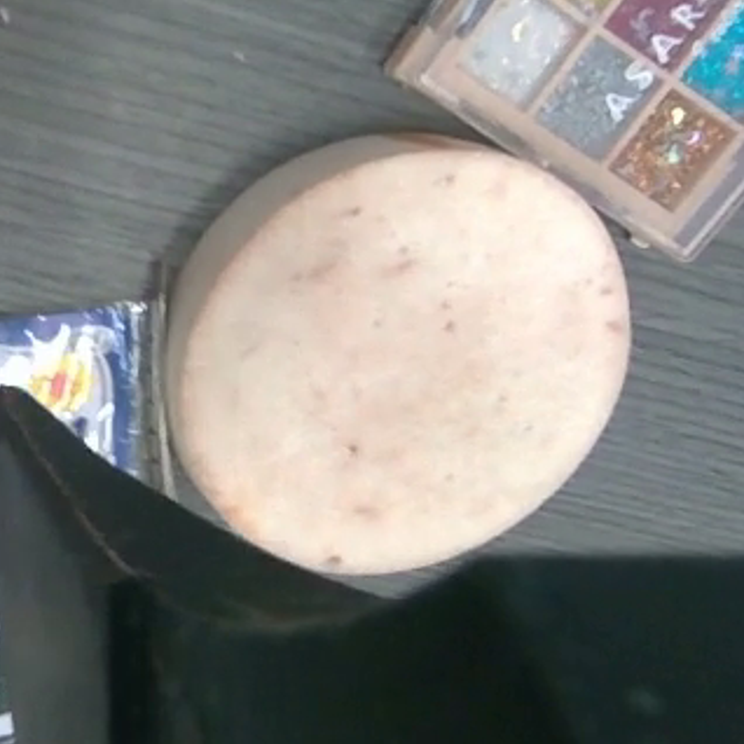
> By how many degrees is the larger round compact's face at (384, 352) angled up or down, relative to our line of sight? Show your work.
Normal (right, down, forward): [0.47, 0.38, -0.80]
Result: down by 25 degrees
